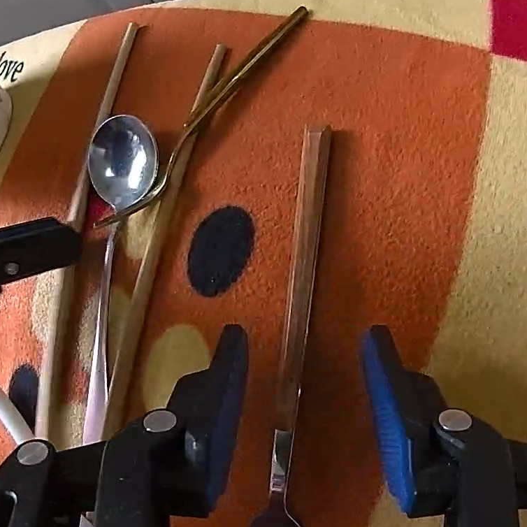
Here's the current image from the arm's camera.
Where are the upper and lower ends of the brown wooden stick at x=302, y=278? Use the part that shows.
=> x=319, y=125 and x=284, y=430
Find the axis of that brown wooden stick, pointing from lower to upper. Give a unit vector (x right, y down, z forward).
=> (0.13, -0.97, 0.19)
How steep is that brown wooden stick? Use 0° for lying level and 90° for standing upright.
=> 1°
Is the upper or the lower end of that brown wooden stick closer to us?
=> lower
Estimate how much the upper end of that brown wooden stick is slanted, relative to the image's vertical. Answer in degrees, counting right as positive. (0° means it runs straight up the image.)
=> 7
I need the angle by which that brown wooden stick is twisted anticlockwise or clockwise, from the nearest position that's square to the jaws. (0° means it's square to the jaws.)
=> clockwise by 7°
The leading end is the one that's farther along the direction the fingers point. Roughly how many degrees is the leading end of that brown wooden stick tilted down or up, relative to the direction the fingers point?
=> up by 59°
